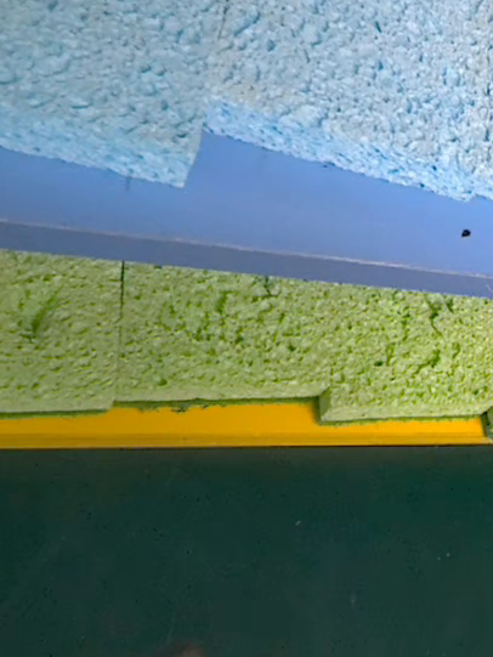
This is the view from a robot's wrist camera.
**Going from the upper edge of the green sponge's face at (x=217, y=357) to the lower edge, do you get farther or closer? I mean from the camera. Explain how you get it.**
Normal (right, down, forward): x=0.21, y=-0.37, z=-0.90
Result: Closer

